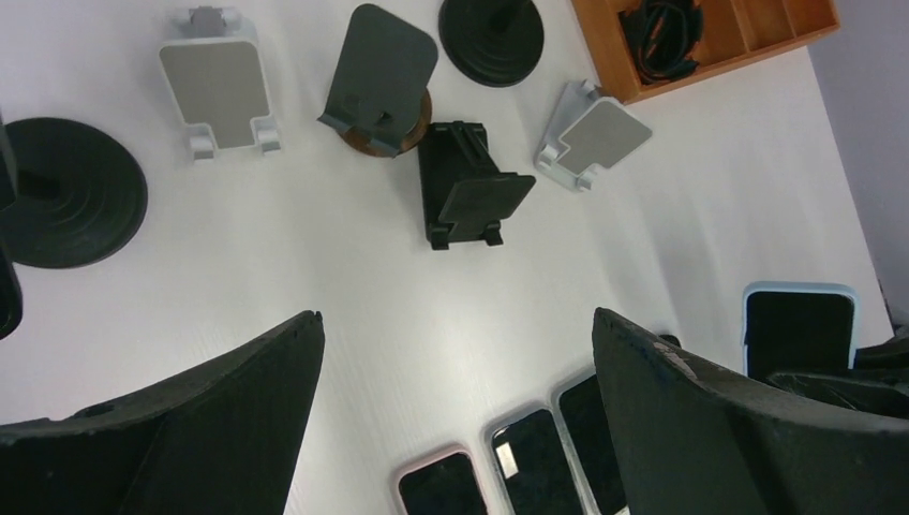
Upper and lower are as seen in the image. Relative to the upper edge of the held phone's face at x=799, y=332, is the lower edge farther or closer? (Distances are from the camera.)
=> Farther.
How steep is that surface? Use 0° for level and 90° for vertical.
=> 62°.
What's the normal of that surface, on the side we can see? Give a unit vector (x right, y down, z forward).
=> (-0.51, 0.50, -0.70)
